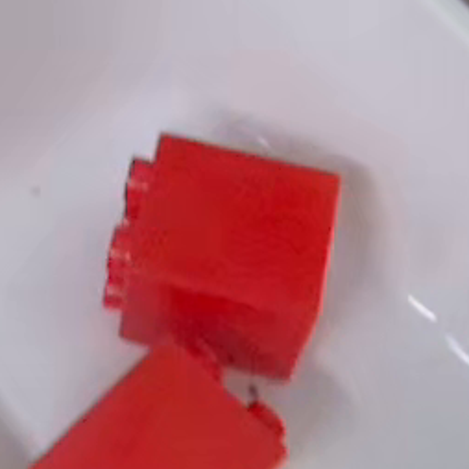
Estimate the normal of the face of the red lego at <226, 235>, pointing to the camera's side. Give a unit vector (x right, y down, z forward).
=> [0.13, -0.44, -0.89]
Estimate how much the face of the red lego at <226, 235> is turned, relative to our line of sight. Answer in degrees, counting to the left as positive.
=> -8
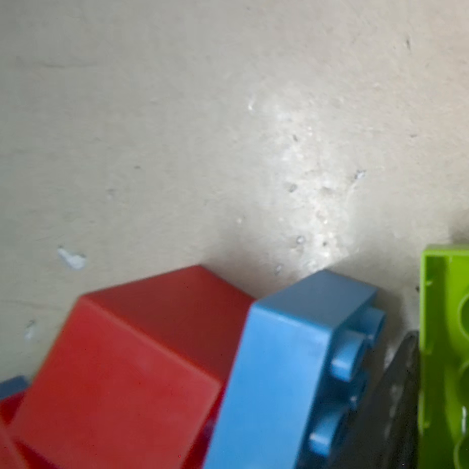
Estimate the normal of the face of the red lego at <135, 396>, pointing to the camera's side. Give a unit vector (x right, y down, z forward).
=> [-0.56, 0.07, -0.83]
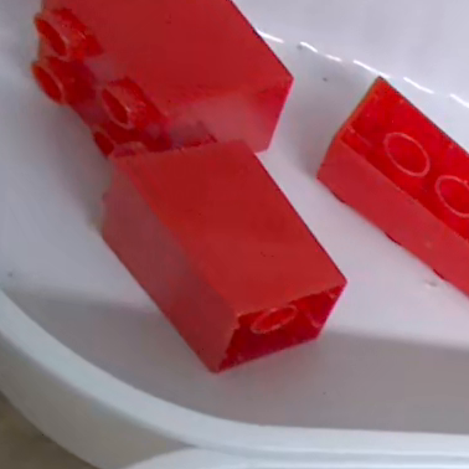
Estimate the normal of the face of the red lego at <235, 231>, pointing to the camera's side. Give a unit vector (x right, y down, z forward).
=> [0.22, -0.51, -0.83]
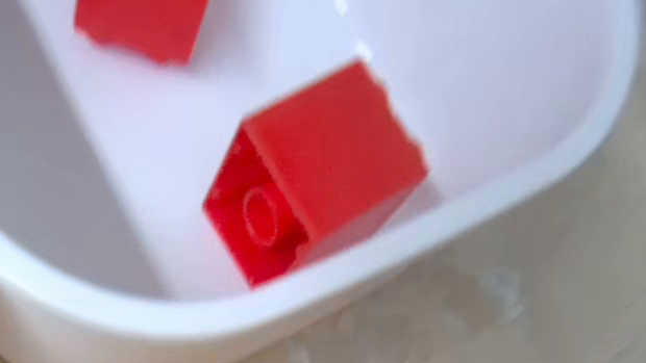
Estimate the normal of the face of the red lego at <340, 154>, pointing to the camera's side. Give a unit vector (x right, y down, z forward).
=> [0.40, -0.56, -0.73]
